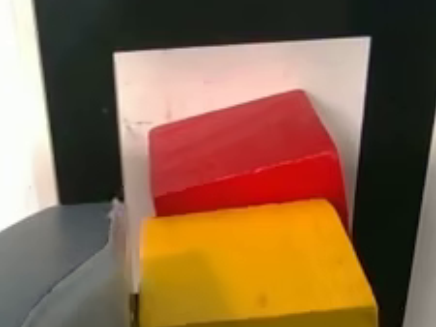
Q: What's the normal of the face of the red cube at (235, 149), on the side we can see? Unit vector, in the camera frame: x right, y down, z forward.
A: (-0.22, -0.86, -0.46)
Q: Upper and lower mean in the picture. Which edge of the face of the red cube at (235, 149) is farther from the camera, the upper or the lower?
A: Upper.
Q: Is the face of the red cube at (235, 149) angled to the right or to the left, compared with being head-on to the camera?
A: Left.
